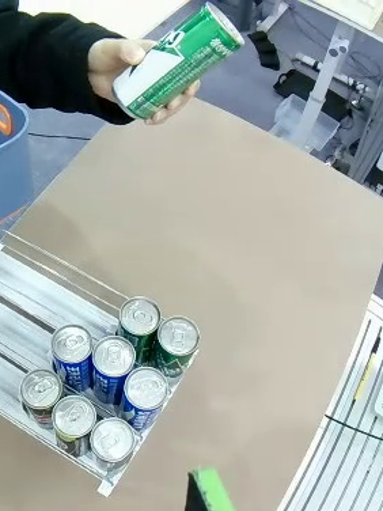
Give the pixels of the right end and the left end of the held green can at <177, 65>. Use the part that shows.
<230, 21> and <124, 110>
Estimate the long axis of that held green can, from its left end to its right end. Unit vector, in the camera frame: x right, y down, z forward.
x=0.78, y=-0.50, z=-0.38
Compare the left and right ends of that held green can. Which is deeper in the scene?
The left end.
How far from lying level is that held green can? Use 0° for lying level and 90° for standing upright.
46 degrees.
